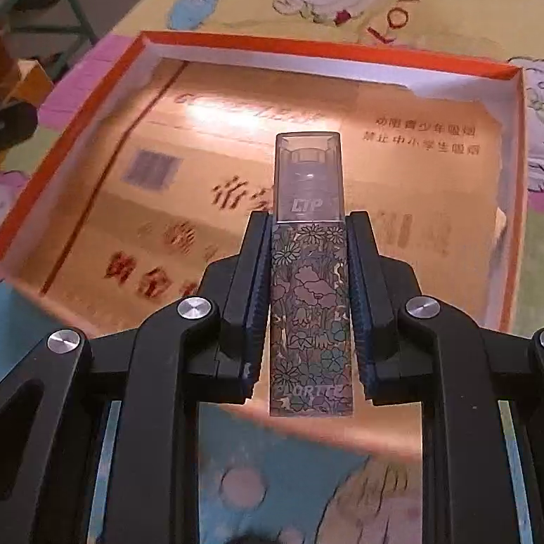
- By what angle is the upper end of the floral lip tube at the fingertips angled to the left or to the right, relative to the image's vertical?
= To the left by 2°.
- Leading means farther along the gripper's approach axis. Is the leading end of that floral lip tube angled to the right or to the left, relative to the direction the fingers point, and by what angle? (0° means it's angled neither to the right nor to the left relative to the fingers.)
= To the left by 2°.
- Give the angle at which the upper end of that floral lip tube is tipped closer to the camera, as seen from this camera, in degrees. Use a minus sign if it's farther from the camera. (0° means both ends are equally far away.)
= -20
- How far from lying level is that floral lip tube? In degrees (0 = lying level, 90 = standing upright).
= 3°.
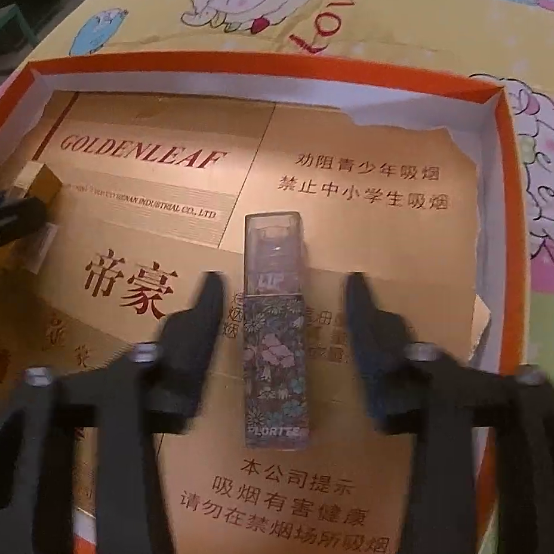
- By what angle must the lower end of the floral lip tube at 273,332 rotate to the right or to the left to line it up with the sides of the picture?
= Turn it to the left by 2°.
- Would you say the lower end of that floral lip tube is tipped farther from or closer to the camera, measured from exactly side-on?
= Closer to the camera.
